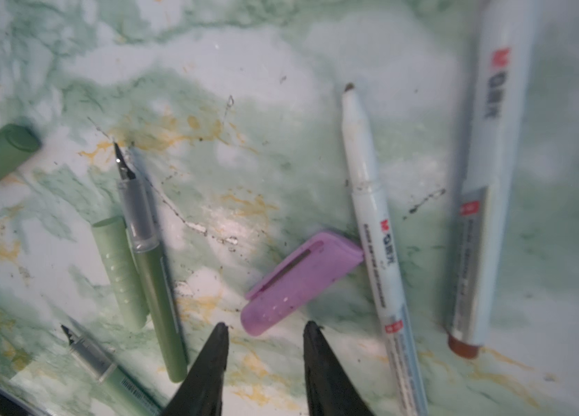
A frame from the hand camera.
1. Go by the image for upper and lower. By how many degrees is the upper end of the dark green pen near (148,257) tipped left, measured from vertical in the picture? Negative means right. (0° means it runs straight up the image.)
14
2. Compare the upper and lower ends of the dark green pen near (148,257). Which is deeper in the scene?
The lower end.
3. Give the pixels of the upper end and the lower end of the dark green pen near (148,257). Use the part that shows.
(119,142) and (180,381)
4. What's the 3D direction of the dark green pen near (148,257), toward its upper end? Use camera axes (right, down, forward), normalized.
[-0.07, -0.95, -0.32]
